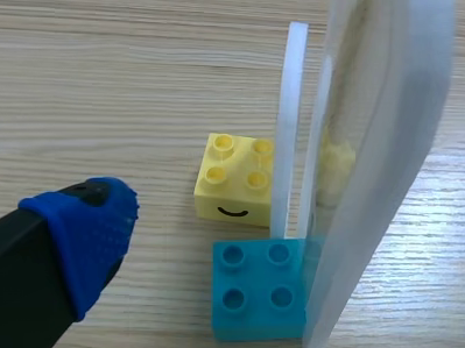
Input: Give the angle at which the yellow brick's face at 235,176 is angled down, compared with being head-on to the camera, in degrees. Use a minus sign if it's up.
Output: -24
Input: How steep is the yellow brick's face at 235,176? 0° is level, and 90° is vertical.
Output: 10 deg
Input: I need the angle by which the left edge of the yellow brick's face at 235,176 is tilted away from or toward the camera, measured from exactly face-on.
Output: 5 deg away
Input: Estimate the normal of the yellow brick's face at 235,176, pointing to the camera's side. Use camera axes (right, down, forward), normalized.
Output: (-0.09, -0.41, -0.91)
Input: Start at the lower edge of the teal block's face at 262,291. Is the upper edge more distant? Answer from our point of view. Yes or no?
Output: yes
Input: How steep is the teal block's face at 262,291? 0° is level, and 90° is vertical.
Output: 2 deg
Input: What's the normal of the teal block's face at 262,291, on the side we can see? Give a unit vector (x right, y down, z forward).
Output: (-0.06, -0.54, -0.84)
